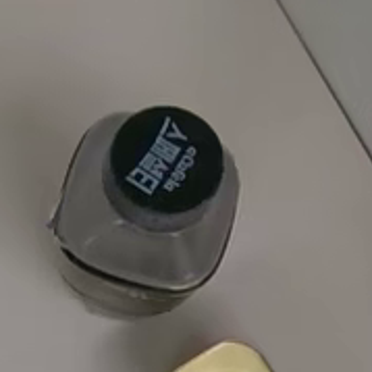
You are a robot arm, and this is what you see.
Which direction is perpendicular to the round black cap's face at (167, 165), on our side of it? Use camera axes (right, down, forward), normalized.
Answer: (0.16, -0.30, -0.94)
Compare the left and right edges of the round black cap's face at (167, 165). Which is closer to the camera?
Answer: left
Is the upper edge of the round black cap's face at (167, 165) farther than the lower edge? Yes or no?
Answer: yes
